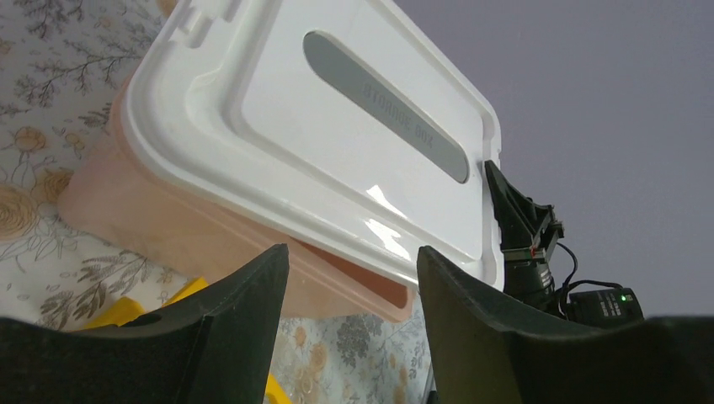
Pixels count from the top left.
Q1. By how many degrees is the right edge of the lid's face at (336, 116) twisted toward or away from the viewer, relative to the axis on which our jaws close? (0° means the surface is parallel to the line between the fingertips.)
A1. away from the viewer by 41 deg

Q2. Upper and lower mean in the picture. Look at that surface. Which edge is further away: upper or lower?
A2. the upper edge

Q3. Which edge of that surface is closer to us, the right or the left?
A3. the left edge

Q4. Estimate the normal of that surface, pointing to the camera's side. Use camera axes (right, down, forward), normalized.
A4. (0.66, -0.25, -0.71)

